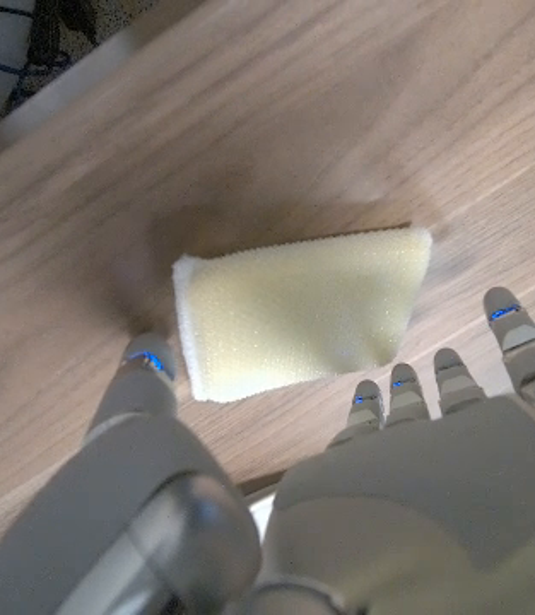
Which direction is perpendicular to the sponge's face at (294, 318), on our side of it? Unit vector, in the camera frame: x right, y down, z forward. (0.27, 0.62, -0.74)
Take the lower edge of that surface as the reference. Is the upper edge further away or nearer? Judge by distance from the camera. Nearer
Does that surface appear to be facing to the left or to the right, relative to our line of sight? To the right
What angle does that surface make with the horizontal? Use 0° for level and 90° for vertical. 7°
